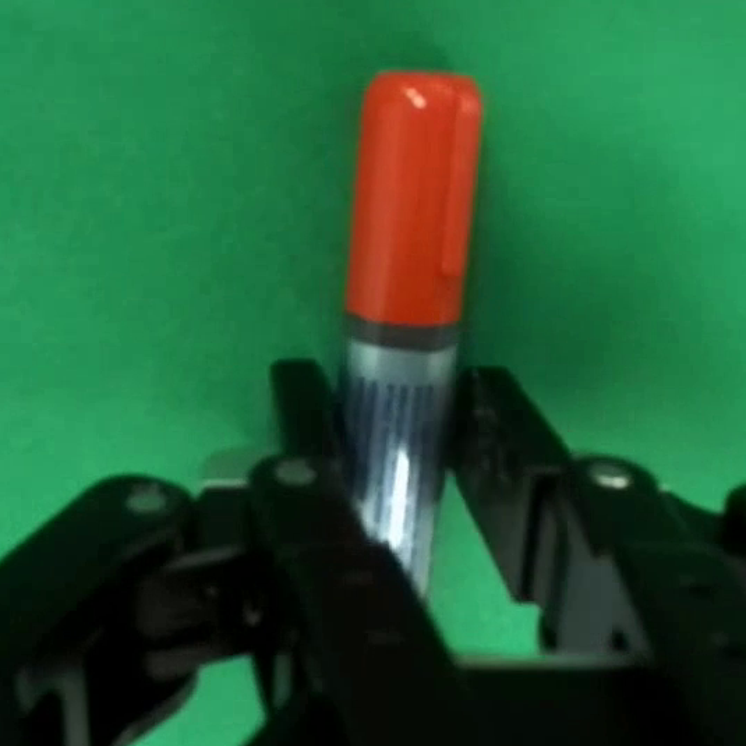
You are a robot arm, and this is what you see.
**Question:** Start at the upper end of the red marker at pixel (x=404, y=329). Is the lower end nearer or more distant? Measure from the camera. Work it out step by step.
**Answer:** Ends: lower (x=388, y=586); upper (x=421, y=72)
Axis, upper to lower (right, down, forward): (-0.06, 0.94, 0.33)
Result: More distant

